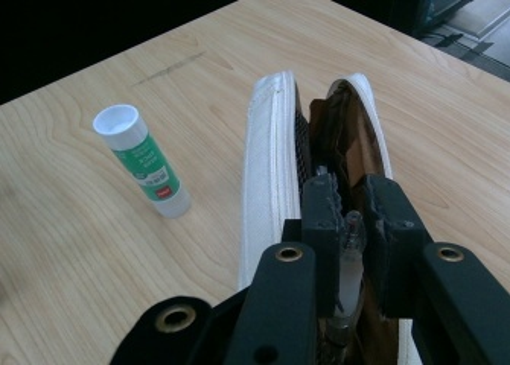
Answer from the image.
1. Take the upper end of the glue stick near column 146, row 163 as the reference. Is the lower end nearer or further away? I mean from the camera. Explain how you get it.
Ends: lower column 182, row 214; upper column 105, row 107
Axis, upper to lower (right, down, forward): x=0.20, y=0.60, z=0.78
Result: further away
